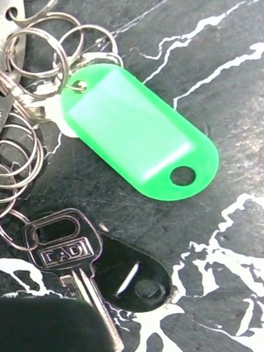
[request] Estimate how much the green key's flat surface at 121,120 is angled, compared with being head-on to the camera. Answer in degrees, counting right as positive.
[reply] -5
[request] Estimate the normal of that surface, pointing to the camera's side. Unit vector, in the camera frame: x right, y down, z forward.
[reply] [-0.06, 0.17, -0.98]
